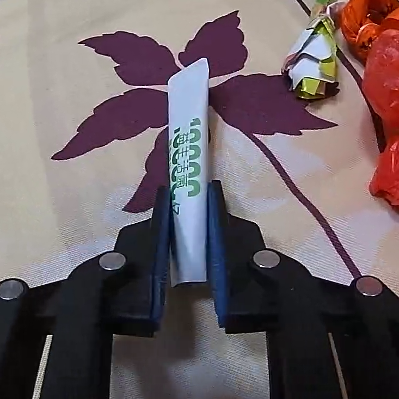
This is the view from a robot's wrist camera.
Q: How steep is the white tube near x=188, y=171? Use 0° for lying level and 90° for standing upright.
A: 1°
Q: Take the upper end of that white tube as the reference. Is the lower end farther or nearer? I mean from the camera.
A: nearer
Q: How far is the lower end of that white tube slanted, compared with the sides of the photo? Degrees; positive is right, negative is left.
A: 0
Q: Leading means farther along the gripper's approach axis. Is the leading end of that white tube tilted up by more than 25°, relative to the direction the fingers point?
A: yes
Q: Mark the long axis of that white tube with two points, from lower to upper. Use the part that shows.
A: x=188, y=284 and x=188, y=58
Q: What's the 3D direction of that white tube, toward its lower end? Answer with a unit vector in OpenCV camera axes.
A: [0.02, 0.93, -0.38]
